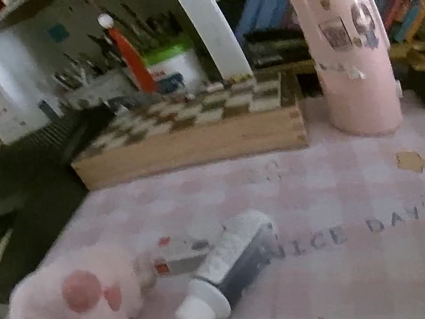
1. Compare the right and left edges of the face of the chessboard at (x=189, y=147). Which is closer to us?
The right edge
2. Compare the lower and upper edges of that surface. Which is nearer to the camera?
The upper edge
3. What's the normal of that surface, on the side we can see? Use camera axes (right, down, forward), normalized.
(-0.25, 0.36, -0.90)
